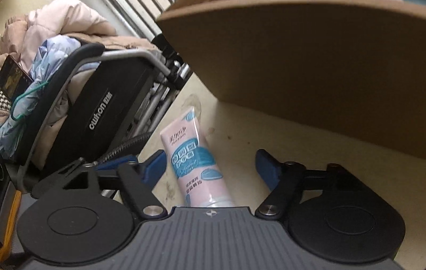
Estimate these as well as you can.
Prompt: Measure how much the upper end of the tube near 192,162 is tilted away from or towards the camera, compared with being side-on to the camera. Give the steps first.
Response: Ends: upper 174,110; lower 212,214
Axis, lower to upper (right, down, forward): (-0.32, -0.60, 0.73)
Result: 46° away from the camera

